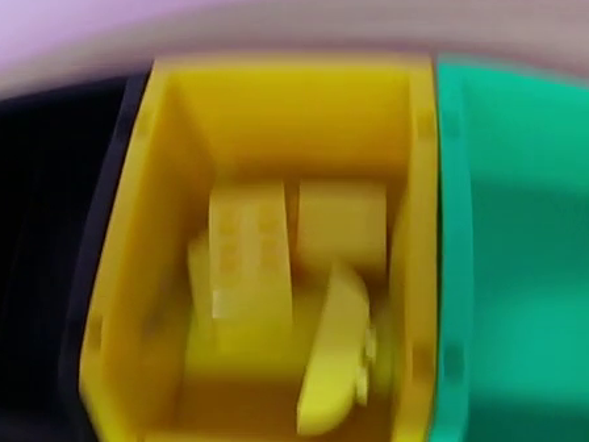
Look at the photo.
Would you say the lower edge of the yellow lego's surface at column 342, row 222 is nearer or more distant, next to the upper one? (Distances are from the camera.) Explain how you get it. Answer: Normal (right, down, forward): [-0.12, -0.45, -0.89]
Result: nearer
